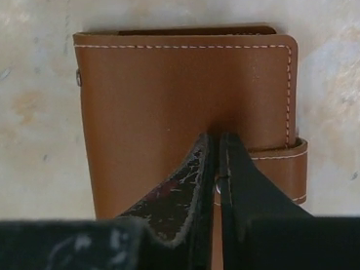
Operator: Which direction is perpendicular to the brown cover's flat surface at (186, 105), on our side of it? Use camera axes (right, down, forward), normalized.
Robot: (-0.13, 0.40, -0.91)
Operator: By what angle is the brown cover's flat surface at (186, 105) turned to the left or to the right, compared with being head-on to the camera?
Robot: 7° to the left
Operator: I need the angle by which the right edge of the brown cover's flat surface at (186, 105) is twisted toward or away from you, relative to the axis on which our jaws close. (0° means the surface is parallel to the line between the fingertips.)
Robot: 1° toward me
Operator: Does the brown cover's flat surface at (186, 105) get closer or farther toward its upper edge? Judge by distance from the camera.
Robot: closer
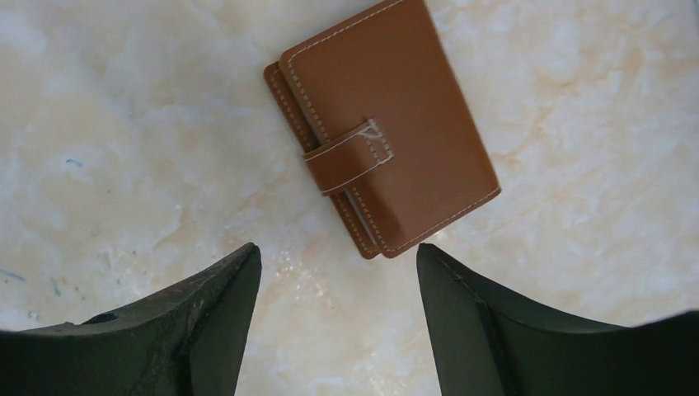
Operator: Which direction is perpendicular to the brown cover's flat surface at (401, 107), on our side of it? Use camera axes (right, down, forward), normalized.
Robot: (0.22, 0.15, -0.96)
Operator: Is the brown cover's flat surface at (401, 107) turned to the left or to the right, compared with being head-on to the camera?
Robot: to the right
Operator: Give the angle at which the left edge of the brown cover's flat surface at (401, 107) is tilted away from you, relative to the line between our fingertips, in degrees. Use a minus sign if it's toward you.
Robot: -12
